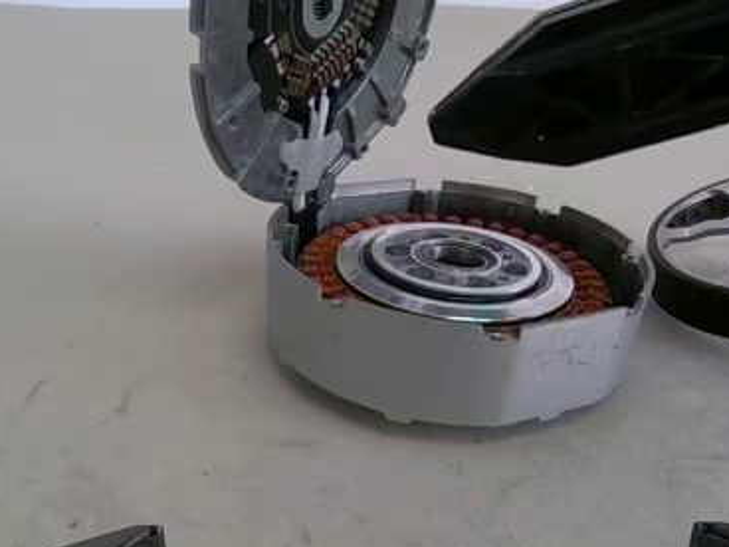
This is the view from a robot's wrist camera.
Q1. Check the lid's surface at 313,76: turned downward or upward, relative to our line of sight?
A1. down

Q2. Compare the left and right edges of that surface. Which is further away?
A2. right

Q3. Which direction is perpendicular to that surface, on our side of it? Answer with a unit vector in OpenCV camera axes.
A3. (0.73, 0.37, -0.57)

